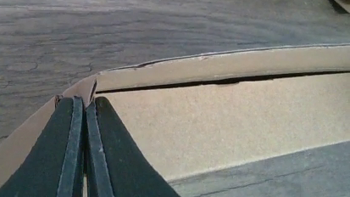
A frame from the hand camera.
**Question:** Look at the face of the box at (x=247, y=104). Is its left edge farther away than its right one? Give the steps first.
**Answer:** Normal (right, down, forward): x=0.55, y=-0.10, z=-0.83
Result: no

